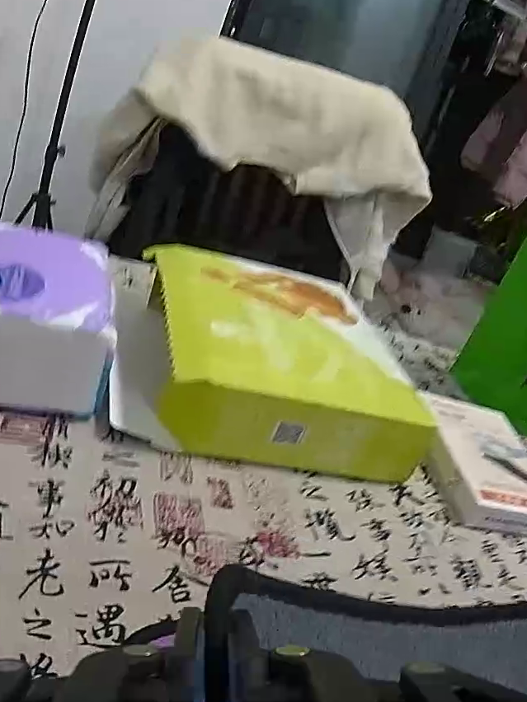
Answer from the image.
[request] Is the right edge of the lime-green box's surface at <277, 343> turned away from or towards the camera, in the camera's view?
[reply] away
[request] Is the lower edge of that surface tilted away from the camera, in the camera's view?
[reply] no
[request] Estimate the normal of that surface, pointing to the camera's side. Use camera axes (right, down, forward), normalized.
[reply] (0.33, -0.83, -0.44)
